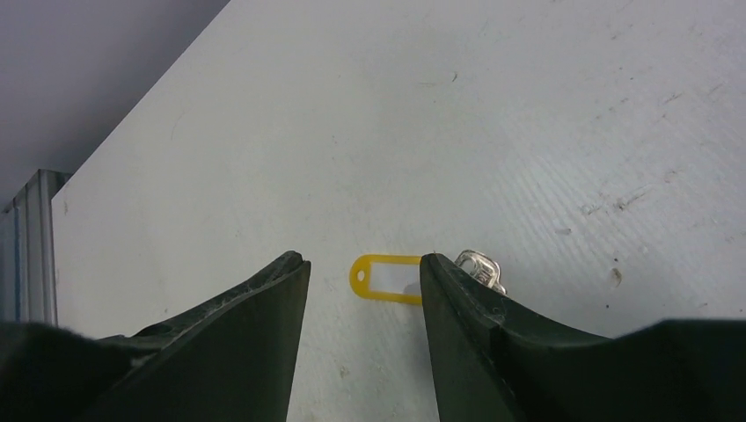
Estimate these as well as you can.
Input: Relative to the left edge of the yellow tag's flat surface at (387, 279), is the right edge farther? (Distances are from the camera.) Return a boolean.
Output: false
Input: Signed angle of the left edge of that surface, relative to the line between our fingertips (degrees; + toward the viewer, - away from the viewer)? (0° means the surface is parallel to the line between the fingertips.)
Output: -31
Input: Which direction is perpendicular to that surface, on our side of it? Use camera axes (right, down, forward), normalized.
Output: x=-0.50, y=-0.19, z=-0.85
